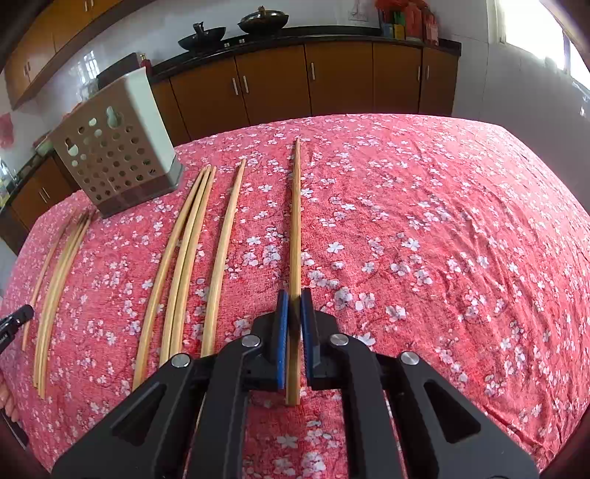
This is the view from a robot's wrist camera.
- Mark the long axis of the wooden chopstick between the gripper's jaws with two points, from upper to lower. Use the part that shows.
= 296,137 and 293,405
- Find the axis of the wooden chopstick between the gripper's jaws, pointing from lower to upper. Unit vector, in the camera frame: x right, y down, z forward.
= [0.01, -0.76, 0.65]
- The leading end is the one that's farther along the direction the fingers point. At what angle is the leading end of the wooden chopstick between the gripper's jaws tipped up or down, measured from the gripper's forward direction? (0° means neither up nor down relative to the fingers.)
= 35° up
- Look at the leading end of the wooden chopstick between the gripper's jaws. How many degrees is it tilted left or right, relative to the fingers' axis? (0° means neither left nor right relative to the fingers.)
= 1° right
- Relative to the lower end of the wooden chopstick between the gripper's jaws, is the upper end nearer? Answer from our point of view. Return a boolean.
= false
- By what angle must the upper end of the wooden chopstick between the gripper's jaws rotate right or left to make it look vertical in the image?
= turn it 1° left
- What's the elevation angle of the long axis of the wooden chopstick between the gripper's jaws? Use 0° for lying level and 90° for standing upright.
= 0°
